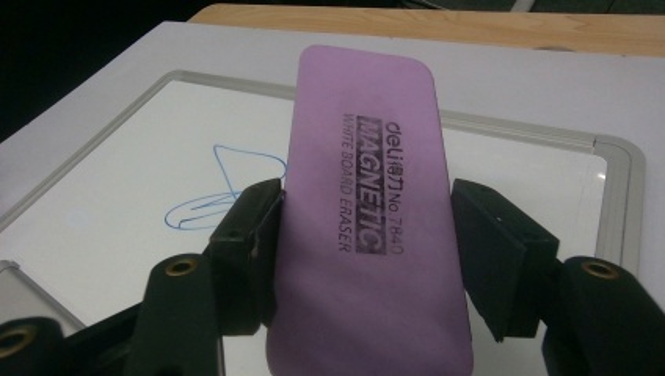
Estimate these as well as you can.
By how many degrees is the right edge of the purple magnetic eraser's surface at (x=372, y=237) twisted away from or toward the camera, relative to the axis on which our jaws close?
4° away from the camera

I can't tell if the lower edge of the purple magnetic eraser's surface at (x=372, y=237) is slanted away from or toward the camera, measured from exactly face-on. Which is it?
toward the camera

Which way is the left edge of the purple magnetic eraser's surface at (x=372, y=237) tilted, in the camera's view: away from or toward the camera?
toward the camera

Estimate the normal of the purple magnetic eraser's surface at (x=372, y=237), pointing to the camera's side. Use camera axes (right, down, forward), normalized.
(0.08, -0.47, -0.88)

